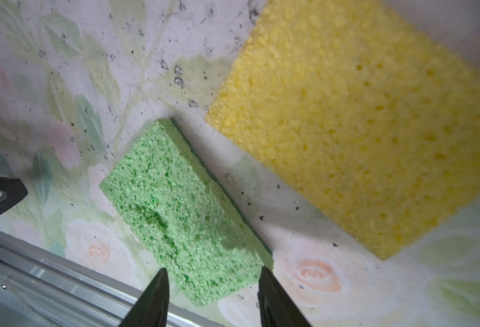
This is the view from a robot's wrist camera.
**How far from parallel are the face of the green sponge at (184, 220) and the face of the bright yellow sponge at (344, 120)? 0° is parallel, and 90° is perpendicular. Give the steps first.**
Normal (right, down, forward): x=-0.15, y=0.22, z=-0.96
Other normal: x=-0.16, y=0.26, z=-0.95
Result: 3 deg

